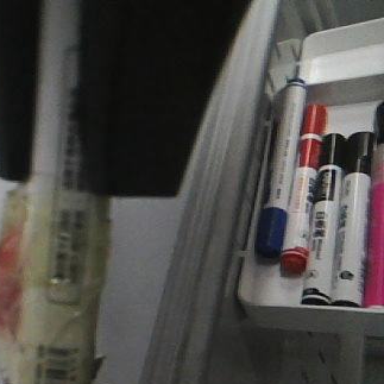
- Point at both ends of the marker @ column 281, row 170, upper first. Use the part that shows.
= column 298, row 79 and column 266, row 257
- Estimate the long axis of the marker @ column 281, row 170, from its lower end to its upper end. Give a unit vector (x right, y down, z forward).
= x=0.17, y=-0.80, z=0.57
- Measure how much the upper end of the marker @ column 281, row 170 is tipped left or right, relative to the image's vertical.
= right by 10 degrees
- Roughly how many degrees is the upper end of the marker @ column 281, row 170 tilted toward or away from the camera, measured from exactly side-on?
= away by 39 degrees
